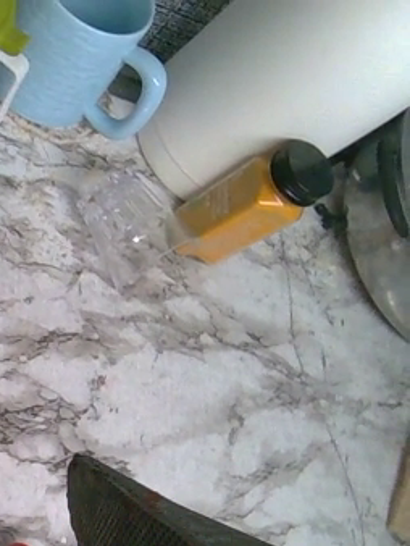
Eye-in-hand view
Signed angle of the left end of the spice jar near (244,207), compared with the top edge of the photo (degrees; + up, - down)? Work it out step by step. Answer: Ends: left (172,249); right (326,158)
Result: -31
